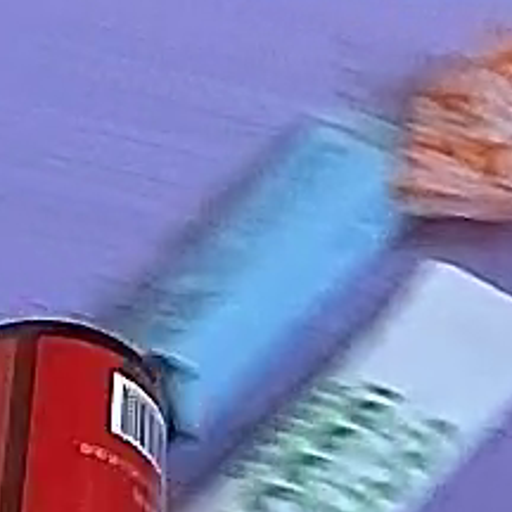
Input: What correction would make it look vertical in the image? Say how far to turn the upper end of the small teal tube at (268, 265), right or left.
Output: Turn it 39° left
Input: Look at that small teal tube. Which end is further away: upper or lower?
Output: Upper
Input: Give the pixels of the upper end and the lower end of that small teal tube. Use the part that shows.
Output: (383, 120) and (151, 410)
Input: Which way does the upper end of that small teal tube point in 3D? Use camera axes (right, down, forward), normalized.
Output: [0.39, -0.47, 0.79]
